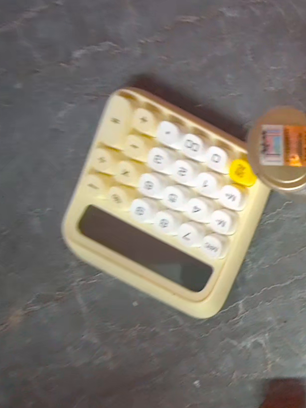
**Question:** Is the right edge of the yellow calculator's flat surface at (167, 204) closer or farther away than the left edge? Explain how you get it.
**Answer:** Normal (right, down, forward): [-0.63, 0.02, -0.77]
Result: closer

